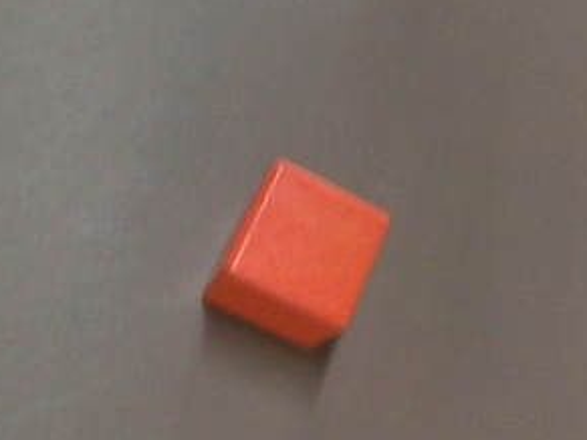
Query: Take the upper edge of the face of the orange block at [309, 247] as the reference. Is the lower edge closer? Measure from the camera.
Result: yes
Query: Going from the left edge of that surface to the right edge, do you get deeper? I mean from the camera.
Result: yes
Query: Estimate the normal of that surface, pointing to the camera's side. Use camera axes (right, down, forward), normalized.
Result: [0.22, -0.34, -0.91]
